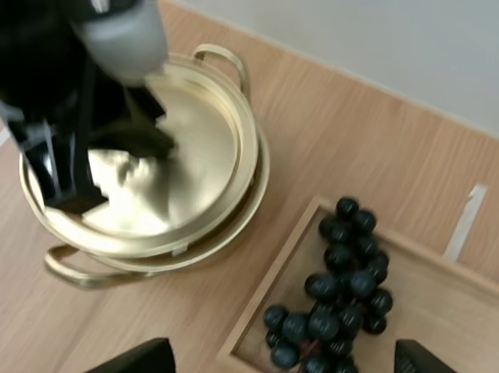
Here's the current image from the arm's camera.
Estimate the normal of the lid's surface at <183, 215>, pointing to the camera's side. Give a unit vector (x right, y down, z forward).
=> (-0.13, -0.45, -0.89)
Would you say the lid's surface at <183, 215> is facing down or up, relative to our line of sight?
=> Up
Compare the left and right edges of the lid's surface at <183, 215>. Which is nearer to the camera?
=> The right edge
